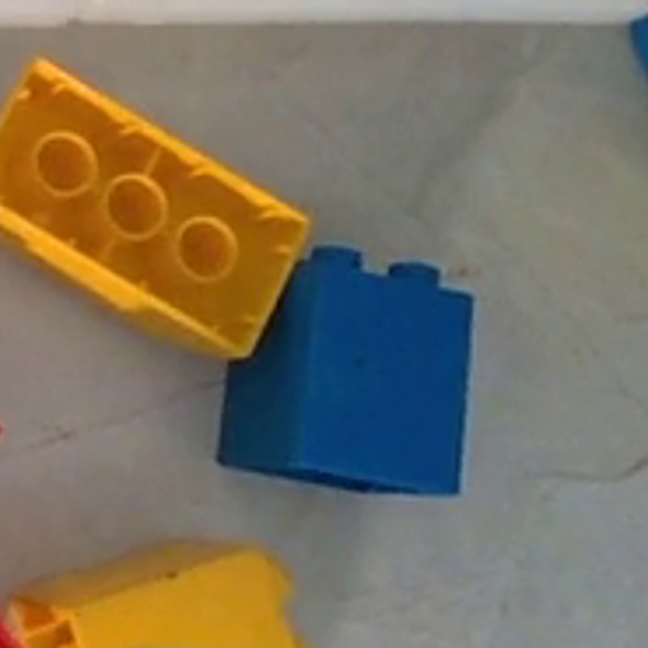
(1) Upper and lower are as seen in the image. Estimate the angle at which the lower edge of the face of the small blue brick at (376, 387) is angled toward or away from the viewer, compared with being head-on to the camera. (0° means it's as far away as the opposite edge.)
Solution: 5 degrees toward the viewer
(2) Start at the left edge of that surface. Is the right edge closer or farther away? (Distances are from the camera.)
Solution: farther away
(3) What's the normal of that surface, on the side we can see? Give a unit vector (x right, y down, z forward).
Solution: (0.52, -0.11, -0.85)
